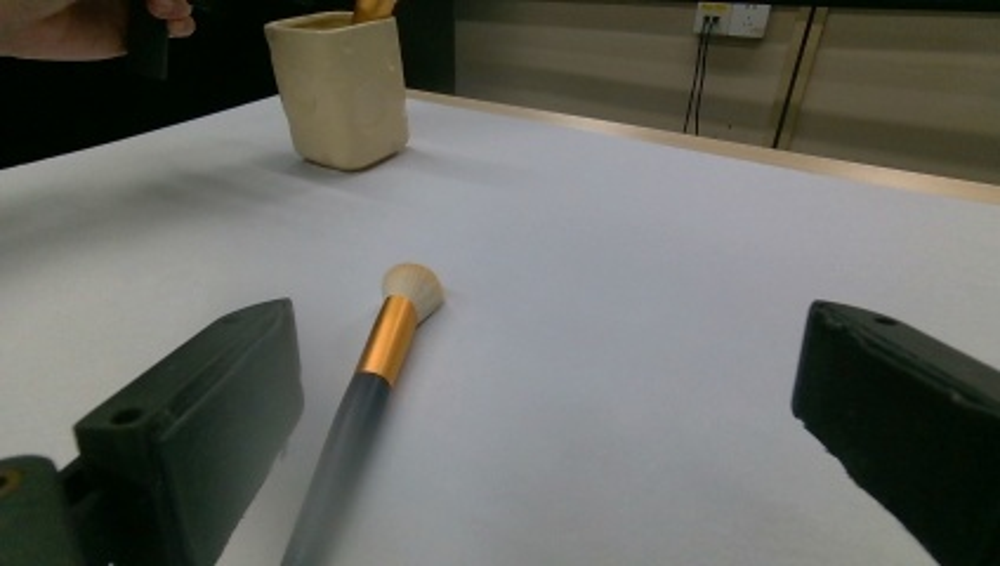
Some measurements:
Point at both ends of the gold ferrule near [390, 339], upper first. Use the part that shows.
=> [406, 298] and [374, 380]
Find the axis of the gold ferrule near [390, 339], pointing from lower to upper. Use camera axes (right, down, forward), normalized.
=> (0.13, -0.66, 0.74)
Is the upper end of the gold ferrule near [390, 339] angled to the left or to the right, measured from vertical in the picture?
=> to the right
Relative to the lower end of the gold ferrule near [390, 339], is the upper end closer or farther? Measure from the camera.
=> farther
